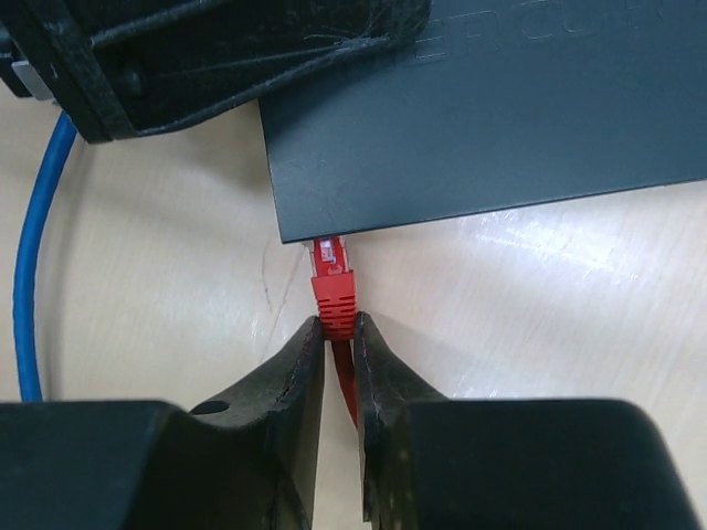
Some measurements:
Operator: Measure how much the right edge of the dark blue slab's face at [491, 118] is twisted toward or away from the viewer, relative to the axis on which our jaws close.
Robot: toward by 4°
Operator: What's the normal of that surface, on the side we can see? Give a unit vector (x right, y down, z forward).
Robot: [-0.08, 0.09, -0.99]
